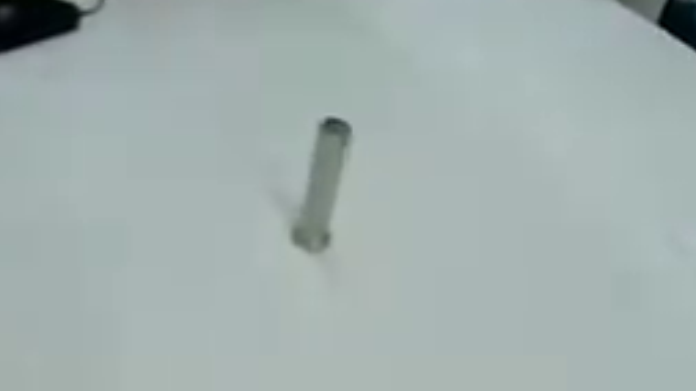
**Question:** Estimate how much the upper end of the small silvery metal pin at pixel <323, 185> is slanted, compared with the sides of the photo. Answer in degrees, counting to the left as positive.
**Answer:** -13

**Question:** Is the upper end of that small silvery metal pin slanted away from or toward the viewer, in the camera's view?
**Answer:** Toward.

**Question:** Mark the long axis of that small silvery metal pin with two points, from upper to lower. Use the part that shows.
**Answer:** <338, 118> and <307, 251>

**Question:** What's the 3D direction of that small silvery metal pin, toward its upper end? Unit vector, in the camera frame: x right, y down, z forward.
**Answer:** x=0.22, y=-0.78, z=-0.58

